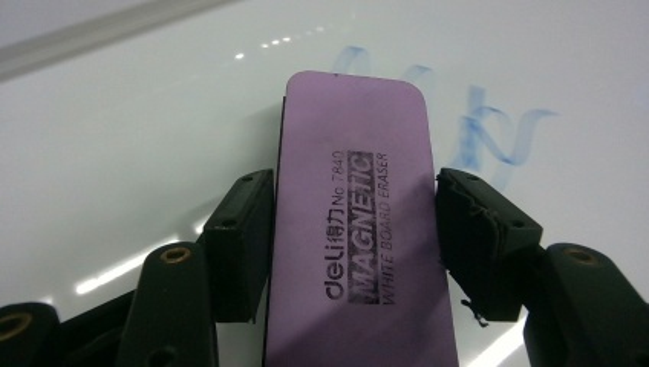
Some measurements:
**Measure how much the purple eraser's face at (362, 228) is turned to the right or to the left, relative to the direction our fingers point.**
right by 8 degrees

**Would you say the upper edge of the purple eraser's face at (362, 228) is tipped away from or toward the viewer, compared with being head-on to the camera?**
away

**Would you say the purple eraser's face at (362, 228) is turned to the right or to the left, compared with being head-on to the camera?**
right

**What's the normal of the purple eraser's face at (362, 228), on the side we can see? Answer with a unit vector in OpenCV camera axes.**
[0.10, -0.40, -0.91]

